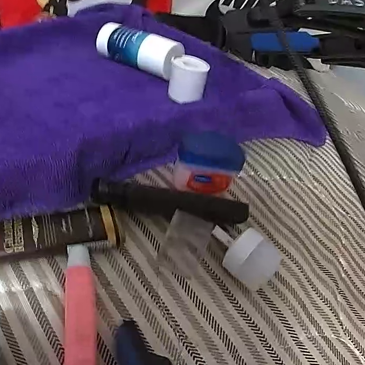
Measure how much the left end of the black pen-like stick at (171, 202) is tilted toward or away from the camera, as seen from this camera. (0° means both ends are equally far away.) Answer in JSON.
{"direction": "toward", "degrees": 8}
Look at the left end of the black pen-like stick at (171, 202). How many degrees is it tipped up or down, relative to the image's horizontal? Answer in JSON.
{"direction": "up", "degrees": 10}
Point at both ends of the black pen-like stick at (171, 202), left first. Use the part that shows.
(92, 190) and (249, 216)
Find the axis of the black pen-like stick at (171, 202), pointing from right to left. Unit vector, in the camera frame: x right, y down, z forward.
[-0.98, -0.15, -0.16]
